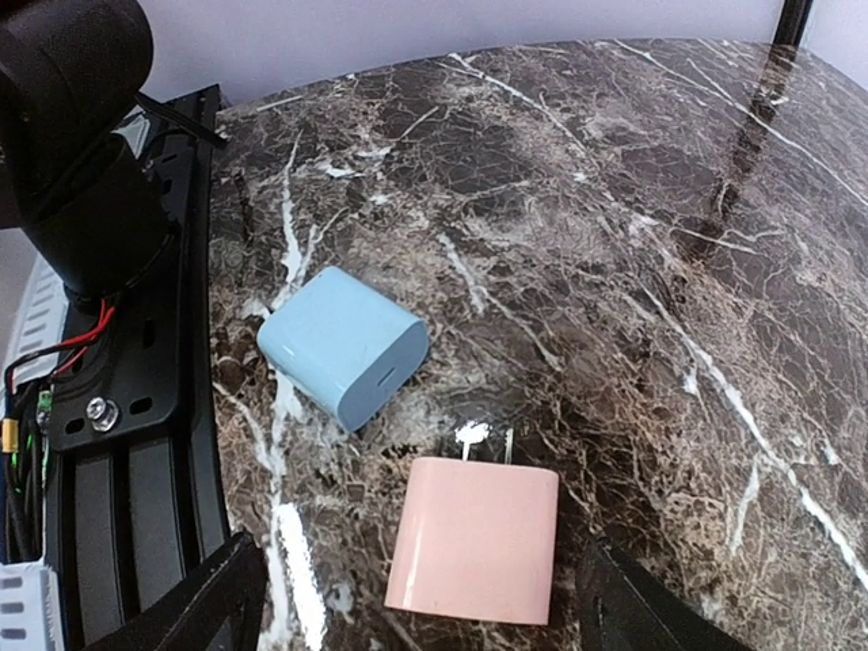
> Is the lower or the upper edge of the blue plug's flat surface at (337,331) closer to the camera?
Lower.
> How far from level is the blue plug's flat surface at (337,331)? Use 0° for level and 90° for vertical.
1 degree.
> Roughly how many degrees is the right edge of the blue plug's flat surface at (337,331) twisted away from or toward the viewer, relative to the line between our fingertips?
3 degrees toward.
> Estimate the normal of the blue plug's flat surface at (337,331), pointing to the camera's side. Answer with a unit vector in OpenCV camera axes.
[-0.05, -0.56, -0.83]
